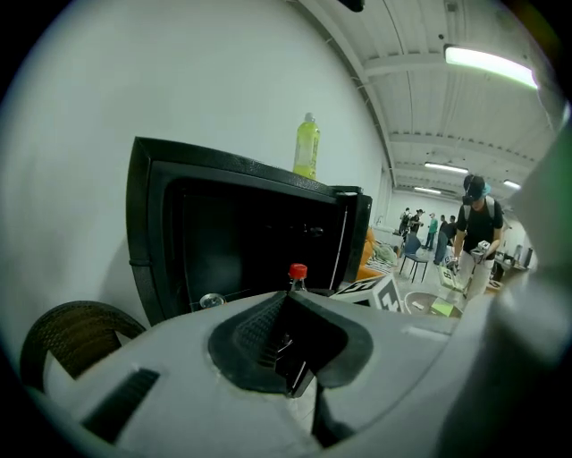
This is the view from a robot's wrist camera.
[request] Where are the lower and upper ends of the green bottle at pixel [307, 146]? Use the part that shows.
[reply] [304, 178] and [309, 113]
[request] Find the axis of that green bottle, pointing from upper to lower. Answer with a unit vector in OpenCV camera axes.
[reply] (-0.09, 0.98, 0.17)
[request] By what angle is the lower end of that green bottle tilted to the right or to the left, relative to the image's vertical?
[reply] left by 4°
